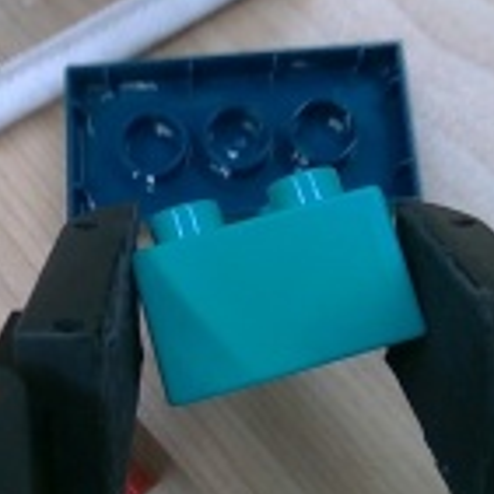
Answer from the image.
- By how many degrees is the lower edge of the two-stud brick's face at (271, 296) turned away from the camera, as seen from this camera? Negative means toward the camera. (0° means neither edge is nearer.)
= -1
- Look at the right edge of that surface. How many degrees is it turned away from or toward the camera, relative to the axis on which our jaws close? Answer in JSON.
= {"direction": "toward", "degrees": 1}
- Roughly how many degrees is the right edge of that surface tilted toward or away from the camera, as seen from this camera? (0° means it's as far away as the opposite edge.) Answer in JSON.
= {"direction": "away", "degrees": 5}
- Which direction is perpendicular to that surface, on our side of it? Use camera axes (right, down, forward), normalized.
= x=0.05, y=-0.08, z=-1.00
